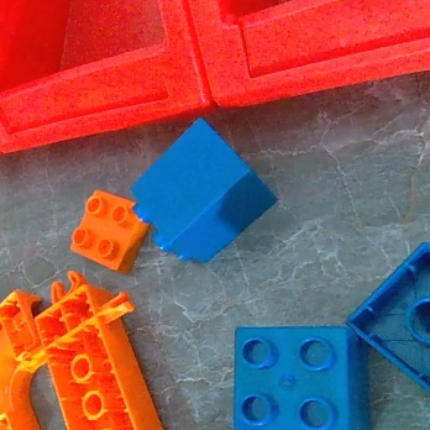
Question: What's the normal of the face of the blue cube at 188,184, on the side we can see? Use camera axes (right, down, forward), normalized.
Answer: [-0.41, -0.30, -0.86]

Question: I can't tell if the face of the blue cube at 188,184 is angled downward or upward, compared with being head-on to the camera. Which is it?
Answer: Up

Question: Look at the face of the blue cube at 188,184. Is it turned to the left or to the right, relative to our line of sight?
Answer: Left

